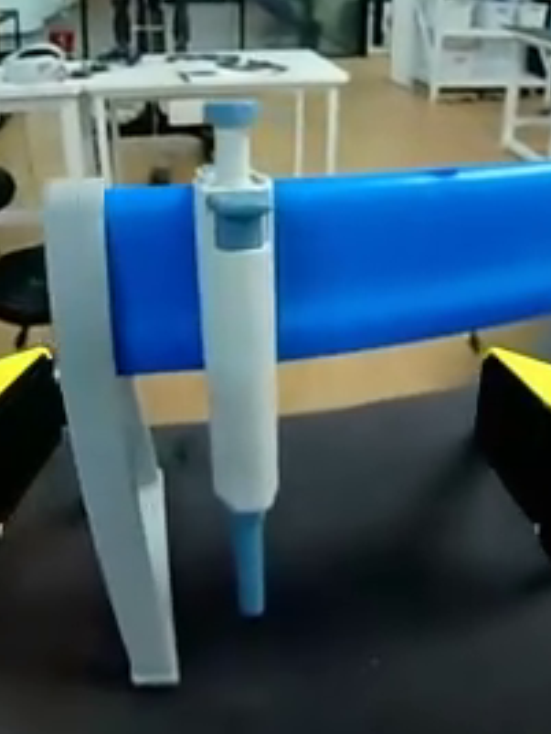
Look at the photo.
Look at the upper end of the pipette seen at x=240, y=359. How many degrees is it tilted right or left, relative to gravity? 2° left
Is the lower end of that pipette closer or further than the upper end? Further
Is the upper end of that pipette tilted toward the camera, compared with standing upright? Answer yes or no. No
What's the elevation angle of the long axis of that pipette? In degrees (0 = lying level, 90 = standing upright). 75°
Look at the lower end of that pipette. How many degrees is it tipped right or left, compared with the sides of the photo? 3° right
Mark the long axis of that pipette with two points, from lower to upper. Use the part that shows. x=254, y=615 and x=231, y=99
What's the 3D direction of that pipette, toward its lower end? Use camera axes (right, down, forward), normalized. x=0.02, y=0.89, z=0.45
